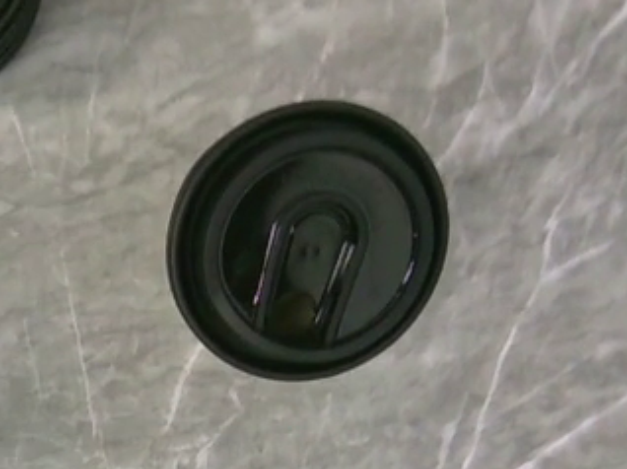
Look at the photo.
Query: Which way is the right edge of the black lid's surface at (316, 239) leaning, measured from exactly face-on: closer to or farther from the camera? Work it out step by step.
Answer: Normal (right, down, forward): x=0.25, y=0.07, z=-0.97
Result: Farther from the camera
